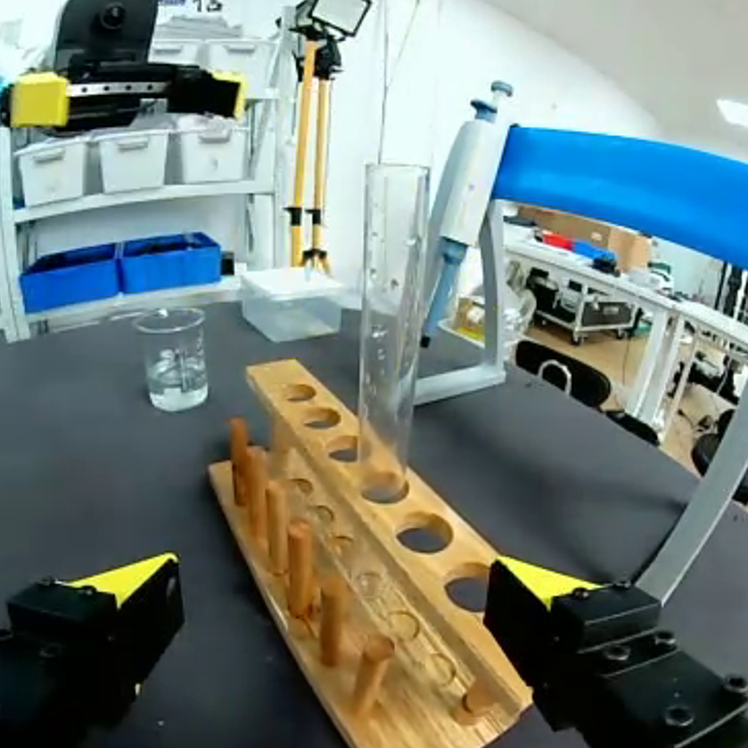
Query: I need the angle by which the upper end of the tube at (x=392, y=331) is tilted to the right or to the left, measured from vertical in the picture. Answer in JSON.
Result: {"direction": "right", "degrees": 2}
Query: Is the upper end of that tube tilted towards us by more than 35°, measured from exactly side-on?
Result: no
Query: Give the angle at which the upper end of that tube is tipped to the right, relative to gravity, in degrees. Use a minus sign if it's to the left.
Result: -3
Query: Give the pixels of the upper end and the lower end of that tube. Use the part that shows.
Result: (x=394, y=164) and (x=384, y=499)
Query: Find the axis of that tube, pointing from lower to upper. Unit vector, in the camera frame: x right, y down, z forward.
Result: x=0.02, y=-0.89, z=-0.45
